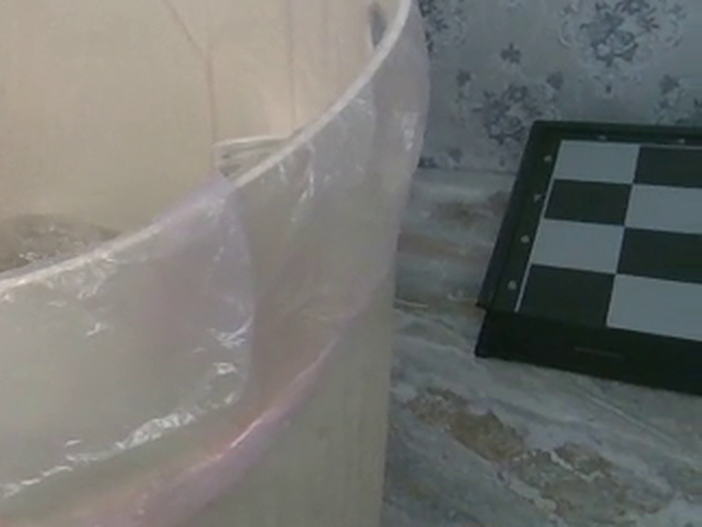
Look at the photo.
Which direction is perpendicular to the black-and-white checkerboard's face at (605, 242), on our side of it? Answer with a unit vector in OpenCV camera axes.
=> [-0.06, -0.73, -0.68]
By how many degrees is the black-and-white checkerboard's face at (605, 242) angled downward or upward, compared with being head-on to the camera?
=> Up by 49 degrees.
